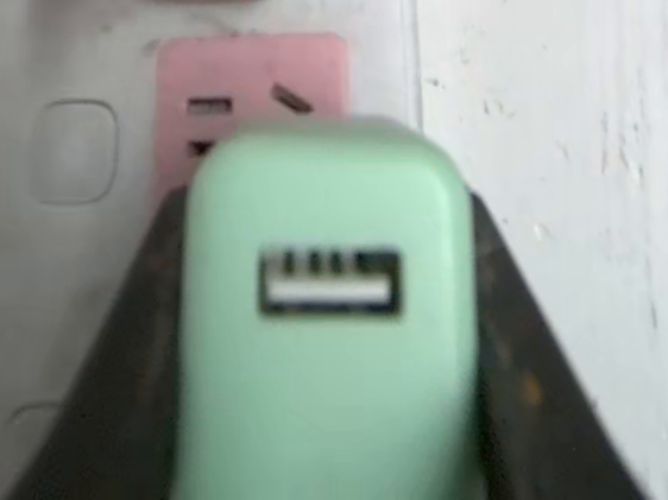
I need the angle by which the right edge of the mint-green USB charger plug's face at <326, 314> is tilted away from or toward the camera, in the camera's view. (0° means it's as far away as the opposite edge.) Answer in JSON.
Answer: {"direction": "none", "degrees": 0}
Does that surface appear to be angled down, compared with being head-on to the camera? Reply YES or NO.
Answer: YES
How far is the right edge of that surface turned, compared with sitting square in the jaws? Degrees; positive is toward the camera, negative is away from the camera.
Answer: 0
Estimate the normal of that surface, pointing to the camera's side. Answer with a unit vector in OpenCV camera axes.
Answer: x=0.02, y=0.18, z=-0.98
